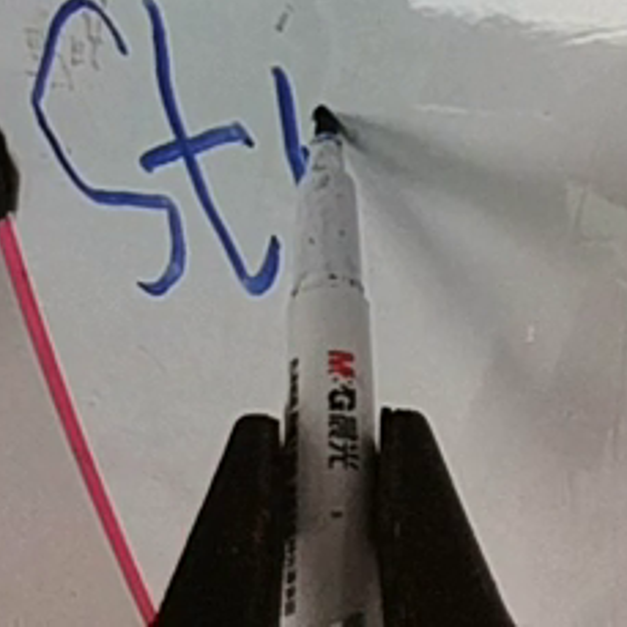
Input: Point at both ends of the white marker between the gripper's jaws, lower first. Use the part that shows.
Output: (x=330, y=626) and (x=325, y=108)
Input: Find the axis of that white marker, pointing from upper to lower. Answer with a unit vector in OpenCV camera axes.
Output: x=-0.01, y=0.73, z=-0.69
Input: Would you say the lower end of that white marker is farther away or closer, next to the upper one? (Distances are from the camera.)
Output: Closer
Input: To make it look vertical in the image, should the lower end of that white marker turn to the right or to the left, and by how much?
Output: Turn it 1 degree to the left
